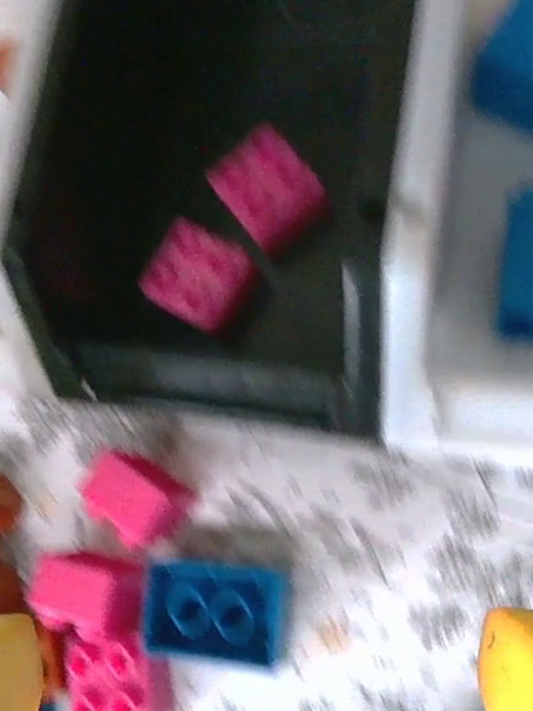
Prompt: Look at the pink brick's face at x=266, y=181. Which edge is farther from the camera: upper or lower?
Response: the upper edge

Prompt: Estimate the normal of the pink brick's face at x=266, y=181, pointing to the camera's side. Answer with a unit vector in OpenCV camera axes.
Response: x=-0.25, y=-0.19, z=-0.95

